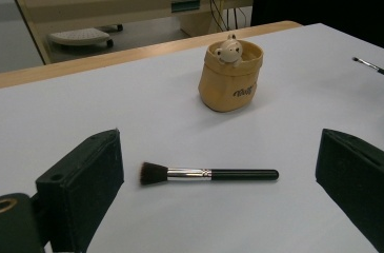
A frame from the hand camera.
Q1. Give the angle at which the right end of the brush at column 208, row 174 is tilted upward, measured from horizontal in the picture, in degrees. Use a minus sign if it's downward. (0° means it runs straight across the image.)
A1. -1

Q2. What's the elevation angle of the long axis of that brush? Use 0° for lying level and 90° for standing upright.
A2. 1°

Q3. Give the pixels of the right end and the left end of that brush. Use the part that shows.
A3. column 278, row 175 and column 140, row 172

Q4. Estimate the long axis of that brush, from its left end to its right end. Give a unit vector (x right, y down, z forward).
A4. (1.00, 0.03, 0.03)

